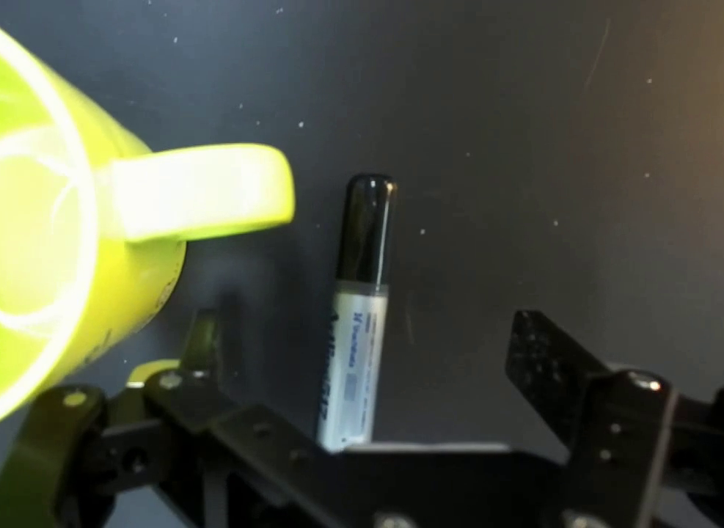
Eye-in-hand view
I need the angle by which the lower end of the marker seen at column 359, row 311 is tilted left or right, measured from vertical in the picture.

6° left

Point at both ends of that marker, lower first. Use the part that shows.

column 345, row 453 and column 373, row 174

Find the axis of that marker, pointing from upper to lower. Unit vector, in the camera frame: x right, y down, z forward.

x=-0.10, y=0.99, z=-0.02

